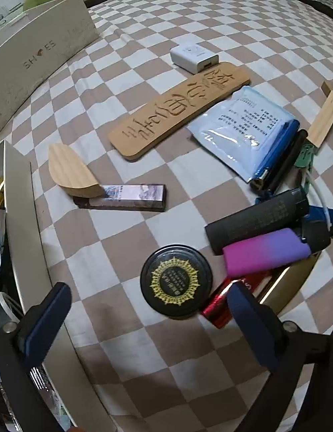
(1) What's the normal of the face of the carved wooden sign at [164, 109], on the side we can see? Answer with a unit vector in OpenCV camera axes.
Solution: x=-0.14, y=-0.22, z=-0.97
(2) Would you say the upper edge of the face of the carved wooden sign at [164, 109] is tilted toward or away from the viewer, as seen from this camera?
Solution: Away
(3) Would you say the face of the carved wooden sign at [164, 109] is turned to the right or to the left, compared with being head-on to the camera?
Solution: Left
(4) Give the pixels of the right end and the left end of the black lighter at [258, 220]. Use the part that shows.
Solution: [307, 199] and [207, 239]
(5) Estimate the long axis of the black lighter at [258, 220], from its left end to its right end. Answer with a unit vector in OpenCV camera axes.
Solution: x=0.90, y=-0.36, z=-0.23
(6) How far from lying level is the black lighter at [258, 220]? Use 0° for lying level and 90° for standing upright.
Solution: 10°
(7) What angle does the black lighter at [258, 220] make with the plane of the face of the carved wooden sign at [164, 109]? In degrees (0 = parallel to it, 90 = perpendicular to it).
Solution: 10°
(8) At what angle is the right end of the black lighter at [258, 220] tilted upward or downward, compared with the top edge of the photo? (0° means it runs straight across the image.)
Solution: Up by 21°
